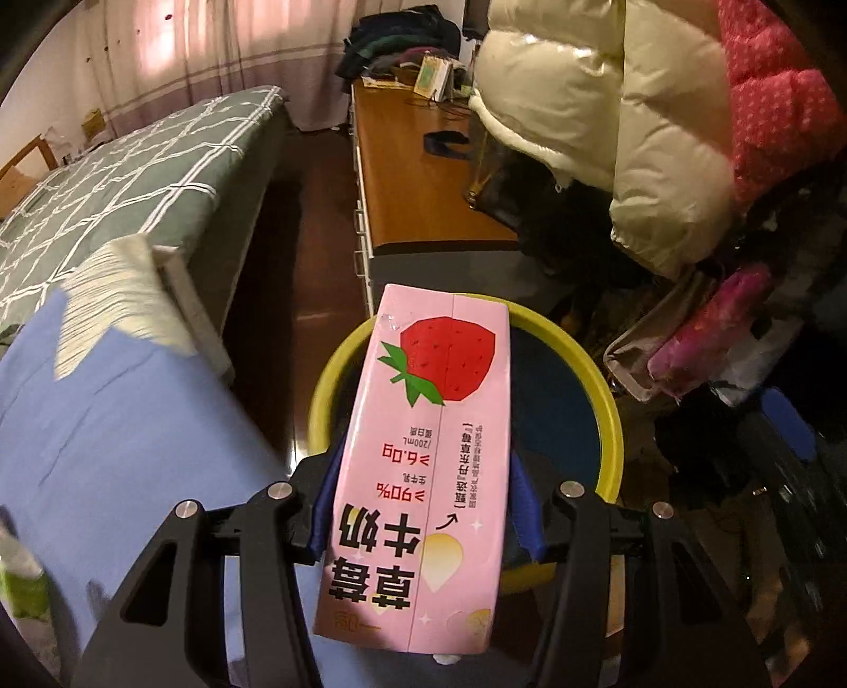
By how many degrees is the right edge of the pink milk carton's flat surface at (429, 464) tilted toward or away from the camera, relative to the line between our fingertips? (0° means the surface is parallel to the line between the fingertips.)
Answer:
3 degrees away
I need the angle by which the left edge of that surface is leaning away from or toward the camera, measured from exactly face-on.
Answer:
5 degrees toward
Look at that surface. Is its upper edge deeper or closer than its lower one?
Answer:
deeper
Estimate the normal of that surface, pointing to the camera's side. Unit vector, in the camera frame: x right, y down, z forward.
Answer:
[0.07, -0.53, -0.84]
